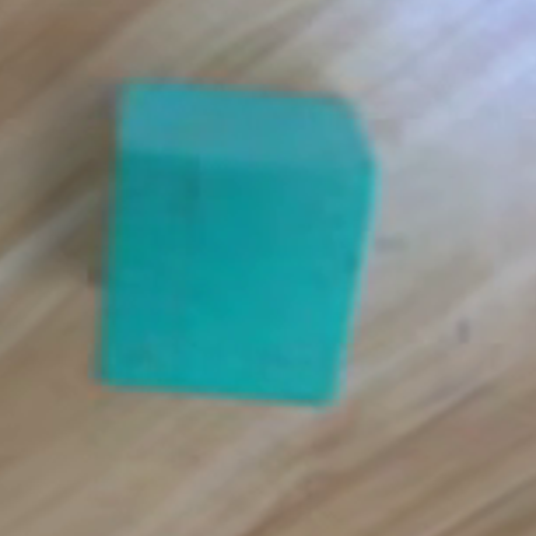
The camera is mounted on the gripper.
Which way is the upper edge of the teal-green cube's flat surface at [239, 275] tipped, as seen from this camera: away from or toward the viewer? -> toward the viewer
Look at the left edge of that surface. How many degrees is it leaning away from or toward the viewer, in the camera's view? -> 3 deg toward the viewer
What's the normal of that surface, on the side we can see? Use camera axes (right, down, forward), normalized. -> (0.07, 0.36, -0.93)
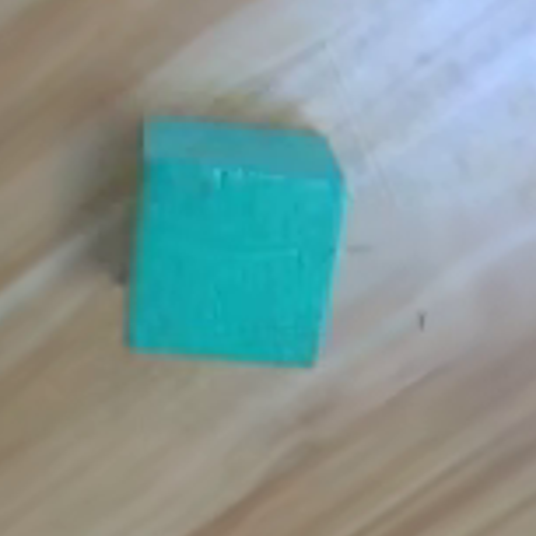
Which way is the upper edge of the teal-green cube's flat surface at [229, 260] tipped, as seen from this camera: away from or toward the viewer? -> toward the viewer
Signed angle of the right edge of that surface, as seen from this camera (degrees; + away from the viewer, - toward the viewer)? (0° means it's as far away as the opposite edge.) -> 4
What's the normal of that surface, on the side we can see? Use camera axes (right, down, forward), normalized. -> (0.09, 0.30, -0.95)
